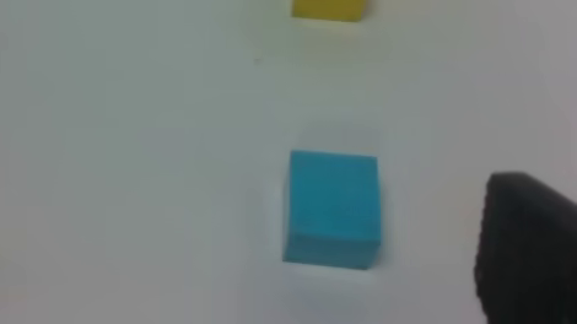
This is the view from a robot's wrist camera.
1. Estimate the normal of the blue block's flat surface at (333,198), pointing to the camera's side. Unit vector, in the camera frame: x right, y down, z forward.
[0.07, -0.47, -0.88]
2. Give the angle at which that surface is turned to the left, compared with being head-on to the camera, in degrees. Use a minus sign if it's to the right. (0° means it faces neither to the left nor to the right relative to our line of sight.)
-7
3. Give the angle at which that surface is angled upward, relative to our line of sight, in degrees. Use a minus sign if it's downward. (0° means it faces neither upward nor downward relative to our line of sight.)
25
